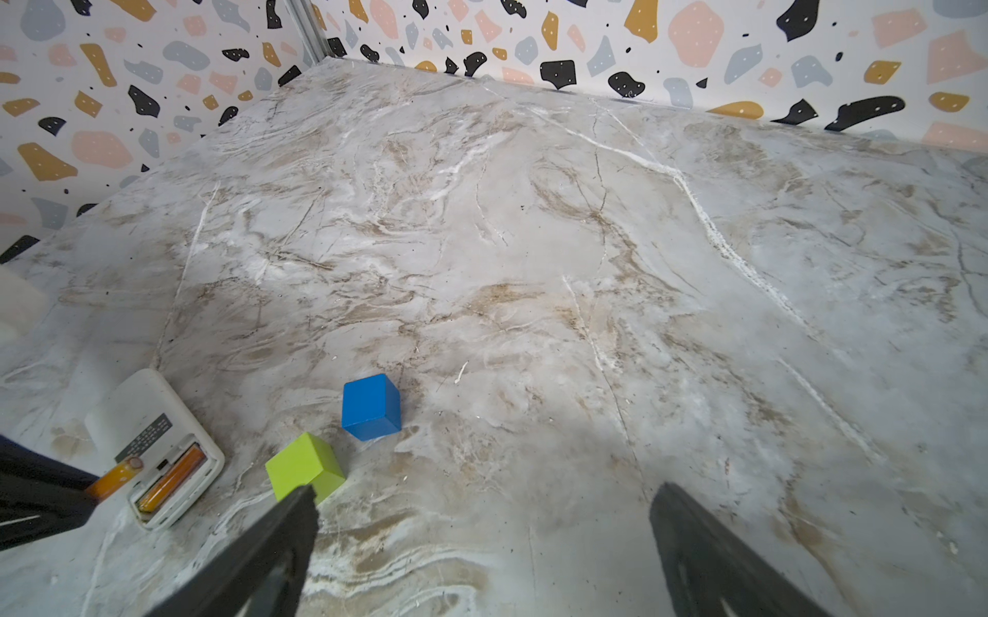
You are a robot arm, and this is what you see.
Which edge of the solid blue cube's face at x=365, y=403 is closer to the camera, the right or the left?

The right edge.

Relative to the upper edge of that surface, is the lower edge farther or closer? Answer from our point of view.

Closer.

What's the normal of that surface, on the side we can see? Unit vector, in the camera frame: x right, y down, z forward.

x=-0.13, y=-0.58, z=-0.81

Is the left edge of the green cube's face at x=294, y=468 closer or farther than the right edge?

Farther.

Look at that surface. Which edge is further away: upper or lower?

The upper edge.

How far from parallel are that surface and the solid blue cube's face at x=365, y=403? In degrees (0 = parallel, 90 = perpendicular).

0 degrees.

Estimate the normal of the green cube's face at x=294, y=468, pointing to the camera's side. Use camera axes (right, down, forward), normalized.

x=-0.13, y=-0.58, z=-0.81

